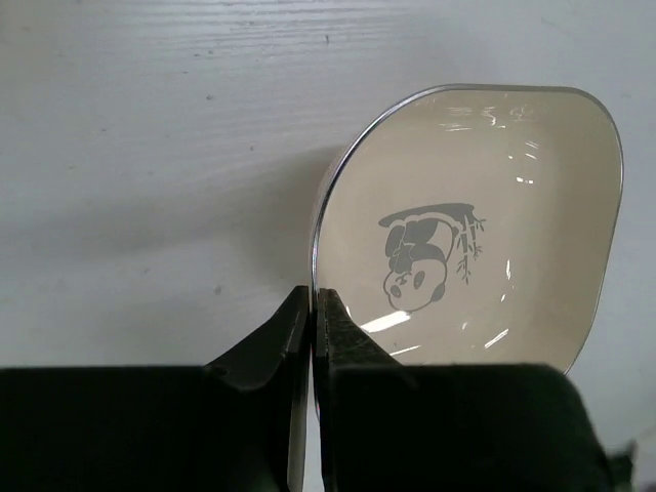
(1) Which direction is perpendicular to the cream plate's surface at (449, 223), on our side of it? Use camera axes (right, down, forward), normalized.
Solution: (0.33, 0.30, -0.90)
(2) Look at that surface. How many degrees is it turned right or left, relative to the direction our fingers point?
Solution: 22 degrees right.
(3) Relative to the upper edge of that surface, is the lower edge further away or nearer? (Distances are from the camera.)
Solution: Further away.
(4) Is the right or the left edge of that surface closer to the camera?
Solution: Left.
